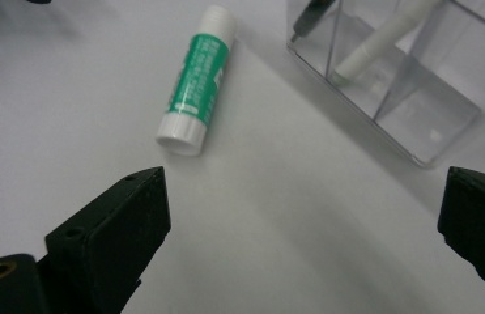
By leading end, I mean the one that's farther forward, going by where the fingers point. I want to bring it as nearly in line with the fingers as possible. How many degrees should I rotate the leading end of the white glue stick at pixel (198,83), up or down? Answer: turn it 53 degrees down
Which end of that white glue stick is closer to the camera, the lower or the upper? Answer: the lower end
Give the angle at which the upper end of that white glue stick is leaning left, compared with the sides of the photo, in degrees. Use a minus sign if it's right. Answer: -19
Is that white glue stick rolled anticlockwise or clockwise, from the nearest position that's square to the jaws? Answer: clockwise
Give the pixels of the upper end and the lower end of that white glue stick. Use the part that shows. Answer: (224,8) and (174,152)
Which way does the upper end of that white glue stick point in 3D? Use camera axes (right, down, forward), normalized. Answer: x=0.23, y=-0.92, z=0.31
